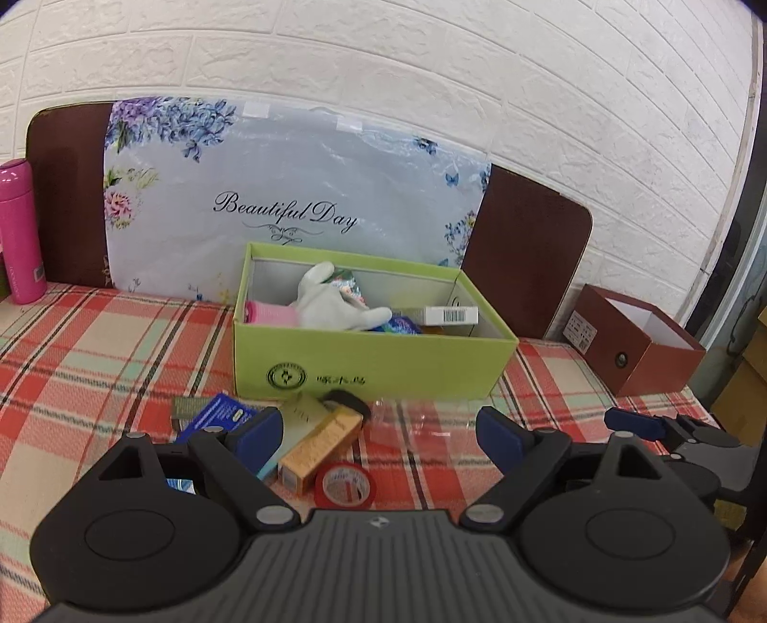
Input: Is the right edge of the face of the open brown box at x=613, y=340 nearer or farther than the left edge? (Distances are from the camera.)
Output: nearer
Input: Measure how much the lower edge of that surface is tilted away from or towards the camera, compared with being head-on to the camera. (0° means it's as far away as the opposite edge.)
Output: towards the camera by 4°
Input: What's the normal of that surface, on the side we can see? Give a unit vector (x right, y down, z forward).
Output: x=-0.95, y=-0.10, z=-0.29
